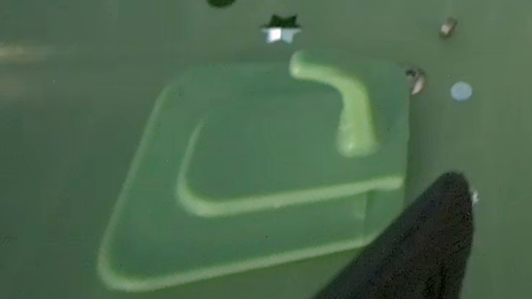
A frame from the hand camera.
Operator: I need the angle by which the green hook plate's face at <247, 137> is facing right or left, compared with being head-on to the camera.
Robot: 5 degrees left.
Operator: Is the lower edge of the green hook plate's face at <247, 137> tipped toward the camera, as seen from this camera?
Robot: Yep.
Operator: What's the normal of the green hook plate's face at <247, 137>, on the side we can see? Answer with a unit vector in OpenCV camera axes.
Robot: (-0.06, -0.52, -0.85)
